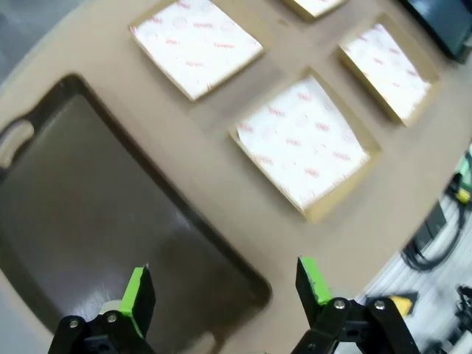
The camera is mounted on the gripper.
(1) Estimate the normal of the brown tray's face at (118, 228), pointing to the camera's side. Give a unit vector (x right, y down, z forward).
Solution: [0.07, -0.04, -1.00]
